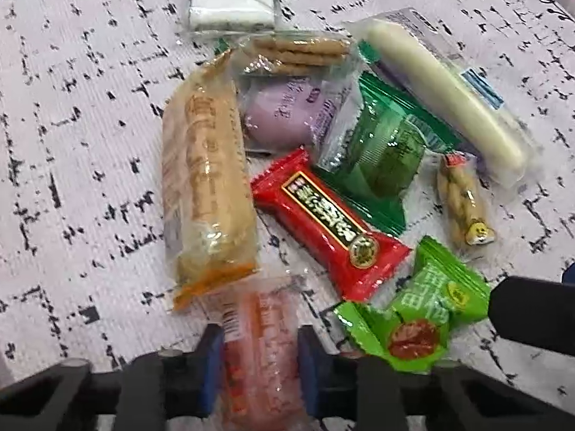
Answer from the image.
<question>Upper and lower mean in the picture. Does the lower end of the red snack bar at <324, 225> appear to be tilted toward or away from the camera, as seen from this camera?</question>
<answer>toward</answer>
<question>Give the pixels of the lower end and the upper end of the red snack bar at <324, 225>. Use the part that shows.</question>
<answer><381, 284> and <266, 166></answer>
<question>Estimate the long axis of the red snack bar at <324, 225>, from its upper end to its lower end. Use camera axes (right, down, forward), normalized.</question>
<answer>[0.67, 0.70, -0.25]</answer>
